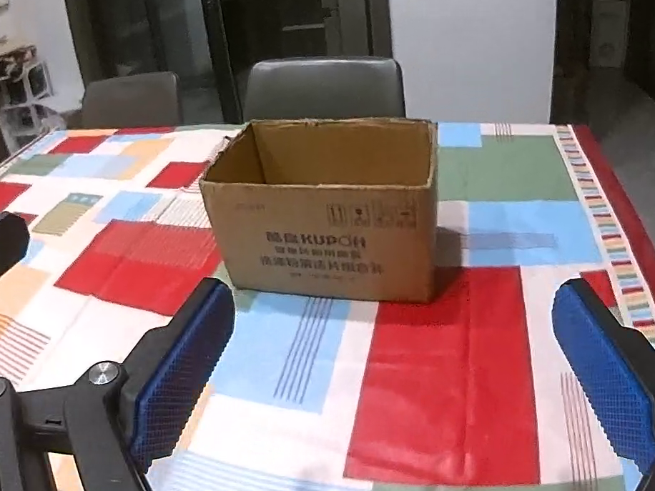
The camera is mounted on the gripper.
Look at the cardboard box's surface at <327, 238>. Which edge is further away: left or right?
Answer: left
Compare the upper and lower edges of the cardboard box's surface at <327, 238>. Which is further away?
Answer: lower
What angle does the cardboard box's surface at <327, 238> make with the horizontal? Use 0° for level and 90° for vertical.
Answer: 89 degrees
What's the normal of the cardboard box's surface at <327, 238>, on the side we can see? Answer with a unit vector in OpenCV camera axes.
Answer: [-0.24, 0.65, -0.72]
